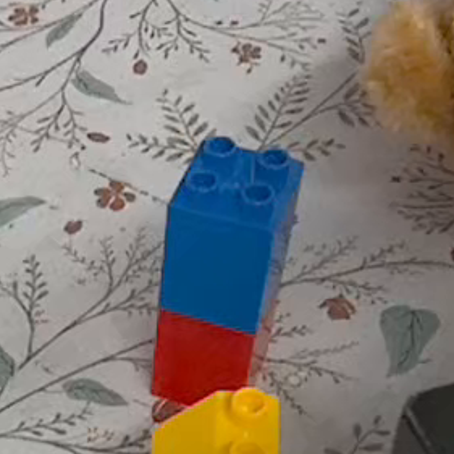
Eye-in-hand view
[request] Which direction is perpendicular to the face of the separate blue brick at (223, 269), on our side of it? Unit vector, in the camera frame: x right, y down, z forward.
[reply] [-0.24, 0.56, -0.79]
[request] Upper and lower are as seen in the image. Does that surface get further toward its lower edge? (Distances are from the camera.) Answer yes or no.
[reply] yes
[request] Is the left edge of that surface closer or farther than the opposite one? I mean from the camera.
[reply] farther
